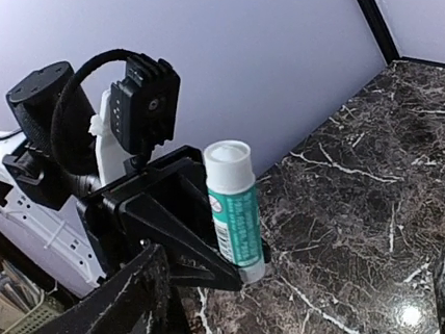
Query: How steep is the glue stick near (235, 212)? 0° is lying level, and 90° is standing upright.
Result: 63°
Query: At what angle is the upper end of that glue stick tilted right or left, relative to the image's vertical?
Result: Left by 11°
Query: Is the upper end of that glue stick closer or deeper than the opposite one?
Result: Closer
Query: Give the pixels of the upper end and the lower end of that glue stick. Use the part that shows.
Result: (223, 141) and (250, 283)
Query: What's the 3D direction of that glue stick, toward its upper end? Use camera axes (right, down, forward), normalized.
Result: [-0.14, -0.86, -0.49]
